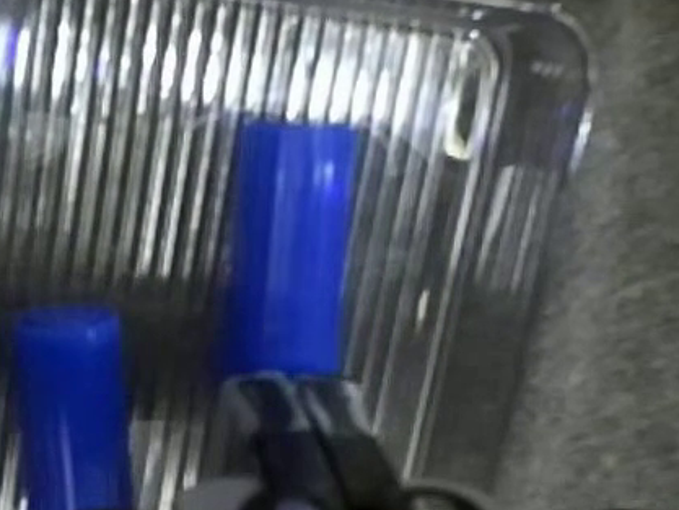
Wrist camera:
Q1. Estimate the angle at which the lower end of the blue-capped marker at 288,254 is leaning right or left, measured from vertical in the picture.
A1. left by 5°

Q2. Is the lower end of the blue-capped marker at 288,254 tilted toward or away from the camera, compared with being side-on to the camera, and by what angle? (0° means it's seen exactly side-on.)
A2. away by 1°

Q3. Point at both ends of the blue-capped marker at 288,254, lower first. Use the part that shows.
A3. 277,382 and 300,123

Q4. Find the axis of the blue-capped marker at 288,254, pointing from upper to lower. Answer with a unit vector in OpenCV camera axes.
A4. x=-0.08, y=1.00, z=0.02

